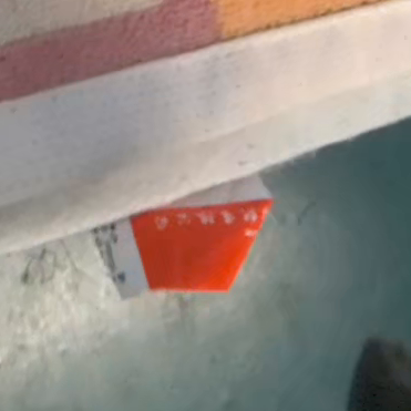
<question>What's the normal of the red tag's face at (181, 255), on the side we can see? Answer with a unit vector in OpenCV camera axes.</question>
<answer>[0.25, 0.41, -0.88]</answer>
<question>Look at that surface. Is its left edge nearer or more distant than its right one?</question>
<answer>nearer</answer>
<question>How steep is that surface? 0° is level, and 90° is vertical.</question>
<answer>13°</answer>
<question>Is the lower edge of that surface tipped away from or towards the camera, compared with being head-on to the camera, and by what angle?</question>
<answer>away by 28°</answer>
